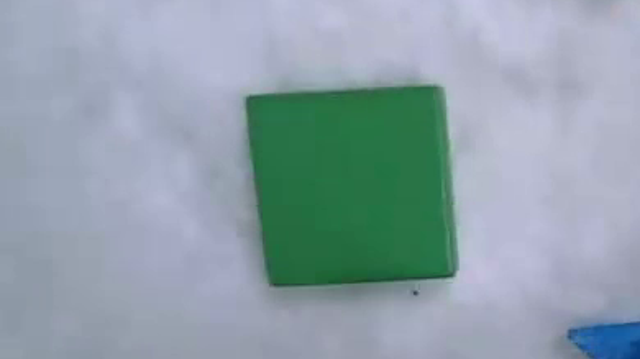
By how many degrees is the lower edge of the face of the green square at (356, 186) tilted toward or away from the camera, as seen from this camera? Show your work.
Normal (right, down, forward): x=-0.29, y=0.01, z=-0.96
Result: 1 degree away.
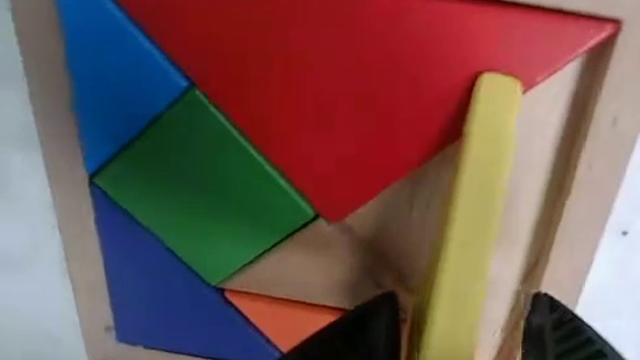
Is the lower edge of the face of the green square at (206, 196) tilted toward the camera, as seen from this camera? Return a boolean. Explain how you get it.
Normal (right, down, forward): x=-0.25, y=0.45, z=-0.86
Result: False
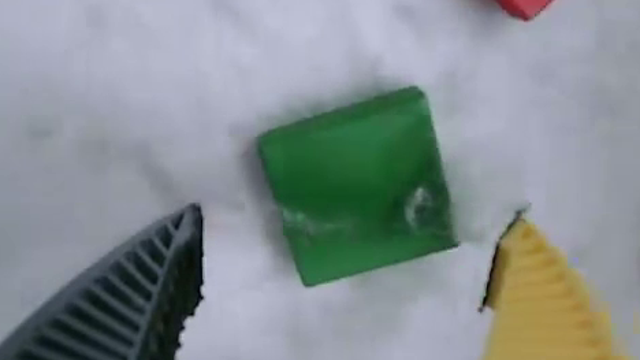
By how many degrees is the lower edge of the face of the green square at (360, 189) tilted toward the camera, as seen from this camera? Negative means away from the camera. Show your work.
Normal (right, down, forward): x=0.07, y=0.37, z=-0.93
Result: -23
